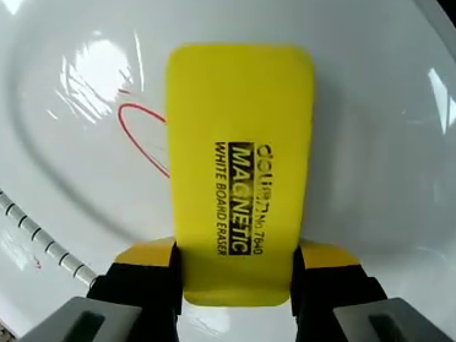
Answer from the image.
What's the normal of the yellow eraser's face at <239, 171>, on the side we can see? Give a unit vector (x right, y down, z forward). [-0.03, 0.30, -0.95]
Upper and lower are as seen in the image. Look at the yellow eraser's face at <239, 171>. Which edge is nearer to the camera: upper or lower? the upper edge
